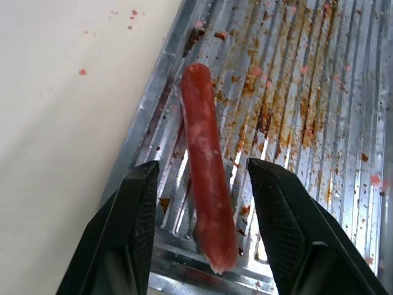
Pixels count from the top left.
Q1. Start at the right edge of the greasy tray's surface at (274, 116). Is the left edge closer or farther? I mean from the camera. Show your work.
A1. Normal (right, down, forward): x=0.12, y=-0.27, z=-0.95
Result: Closer

